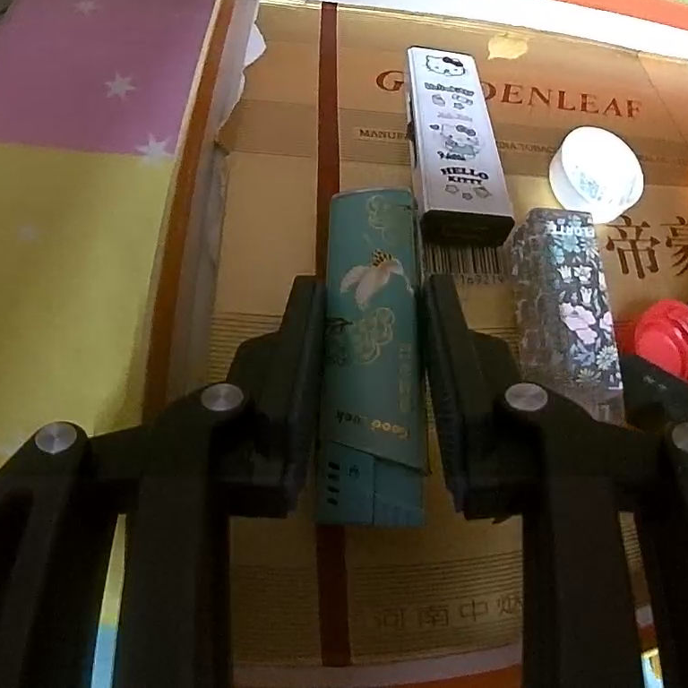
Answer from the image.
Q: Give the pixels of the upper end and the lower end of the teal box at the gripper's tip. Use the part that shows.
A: column 372, row 189 and column 370, row 526
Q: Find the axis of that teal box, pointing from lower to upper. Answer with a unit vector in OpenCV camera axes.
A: x=0.03, y=-0.97, z=0.26
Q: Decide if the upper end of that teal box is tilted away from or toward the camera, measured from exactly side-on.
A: away
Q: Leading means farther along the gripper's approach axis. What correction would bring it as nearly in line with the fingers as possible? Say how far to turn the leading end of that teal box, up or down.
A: turn it 39 degrees down
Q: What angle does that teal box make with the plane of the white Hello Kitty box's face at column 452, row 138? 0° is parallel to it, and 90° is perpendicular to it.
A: 11 degrees
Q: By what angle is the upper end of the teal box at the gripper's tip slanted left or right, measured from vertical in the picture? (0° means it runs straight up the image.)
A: 0 degrees
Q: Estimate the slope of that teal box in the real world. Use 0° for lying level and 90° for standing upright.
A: 6 degrees
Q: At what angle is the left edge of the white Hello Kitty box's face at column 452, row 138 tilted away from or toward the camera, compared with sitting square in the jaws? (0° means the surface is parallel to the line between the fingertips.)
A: 9 degrees toward
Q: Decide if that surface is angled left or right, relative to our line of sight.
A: right
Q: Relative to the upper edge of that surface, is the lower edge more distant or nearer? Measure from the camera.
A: nearer
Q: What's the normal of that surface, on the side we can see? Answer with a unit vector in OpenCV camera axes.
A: x=0.12, y=-0.44, z=-0.89
